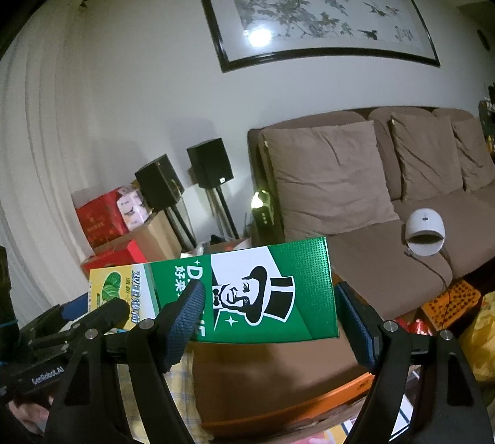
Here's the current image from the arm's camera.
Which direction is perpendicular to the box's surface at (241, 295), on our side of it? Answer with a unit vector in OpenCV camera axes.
[-0.35, -0.34, -0.87]

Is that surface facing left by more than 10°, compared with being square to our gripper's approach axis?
yes

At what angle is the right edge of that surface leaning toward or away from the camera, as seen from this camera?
22° toward the camera

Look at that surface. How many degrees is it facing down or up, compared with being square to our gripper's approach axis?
34° up

